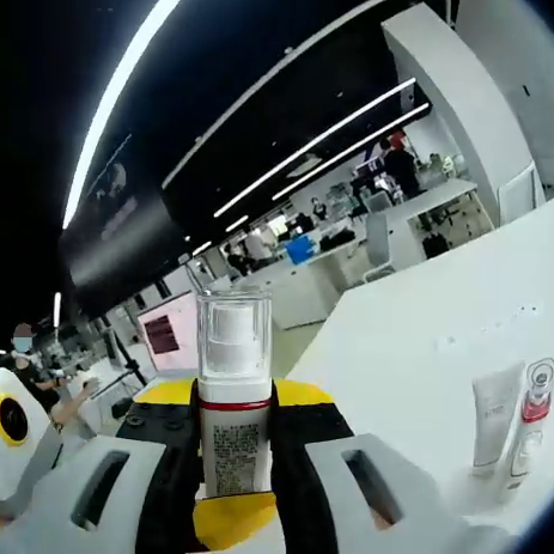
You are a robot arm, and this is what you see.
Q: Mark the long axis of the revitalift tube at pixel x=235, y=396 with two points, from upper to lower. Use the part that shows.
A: x=237, y=291 and x=232, y=497
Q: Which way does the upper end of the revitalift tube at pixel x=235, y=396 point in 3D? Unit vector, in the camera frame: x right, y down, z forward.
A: x=0.00, y=-1.00, z=0.09
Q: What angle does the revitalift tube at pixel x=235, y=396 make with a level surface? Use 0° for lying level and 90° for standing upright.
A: 59°
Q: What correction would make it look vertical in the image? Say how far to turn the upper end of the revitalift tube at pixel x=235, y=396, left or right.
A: turn it 1° left
